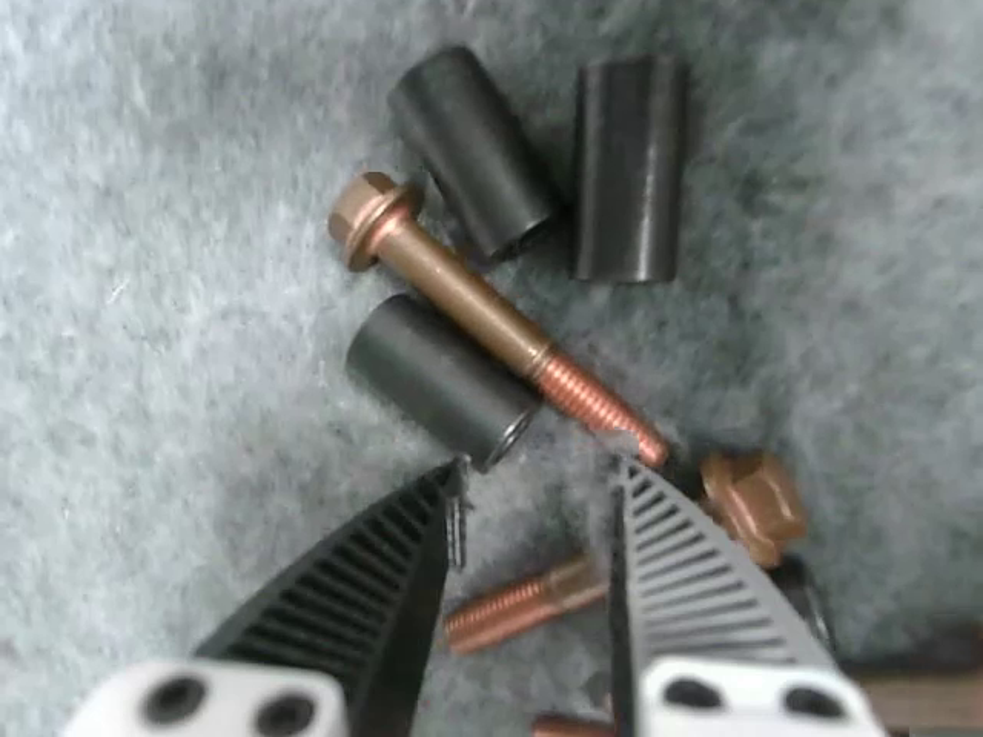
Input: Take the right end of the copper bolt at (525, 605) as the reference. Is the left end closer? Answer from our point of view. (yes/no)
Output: no
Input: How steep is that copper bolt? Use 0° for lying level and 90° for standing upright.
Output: 3°
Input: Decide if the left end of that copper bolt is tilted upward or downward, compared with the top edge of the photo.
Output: down
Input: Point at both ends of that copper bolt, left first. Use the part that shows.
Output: (447, 639) and (602, 573)
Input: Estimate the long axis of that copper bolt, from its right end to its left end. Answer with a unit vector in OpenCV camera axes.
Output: (-0.83, 0.47, 0.31)
